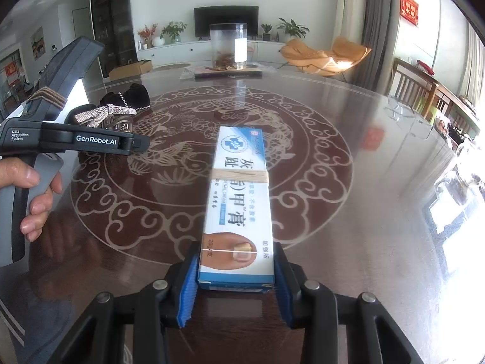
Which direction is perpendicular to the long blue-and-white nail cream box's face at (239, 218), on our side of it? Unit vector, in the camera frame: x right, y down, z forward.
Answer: (0.09, -0.66, -0.74)
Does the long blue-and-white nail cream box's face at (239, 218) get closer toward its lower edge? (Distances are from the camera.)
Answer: Yes.
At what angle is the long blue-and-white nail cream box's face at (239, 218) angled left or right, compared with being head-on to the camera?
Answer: Right by 6 degrees.
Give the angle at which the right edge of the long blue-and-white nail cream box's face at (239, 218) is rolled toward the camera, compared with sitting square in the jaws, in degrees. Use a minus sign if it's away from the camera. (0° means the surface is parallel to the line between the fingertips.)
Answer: -3
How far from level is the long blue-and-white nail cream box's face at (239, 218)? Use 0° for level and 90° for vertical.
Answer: 4 degrees.
